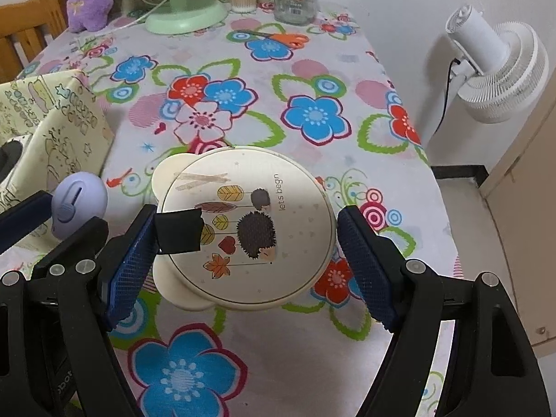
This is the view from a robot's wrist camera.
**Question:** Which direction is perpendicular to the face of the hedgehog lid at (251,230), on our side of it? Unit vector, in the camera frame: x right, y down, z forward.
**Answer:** [0.19, -0.42, -0.89]

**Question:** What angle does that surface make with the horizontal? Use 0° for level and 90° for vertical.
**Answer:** 9°

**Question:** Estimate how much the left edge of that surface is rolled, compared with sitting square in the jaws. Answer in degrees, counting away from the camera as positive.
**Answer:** -6

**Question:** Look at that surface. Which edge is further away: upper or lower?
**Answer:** upper

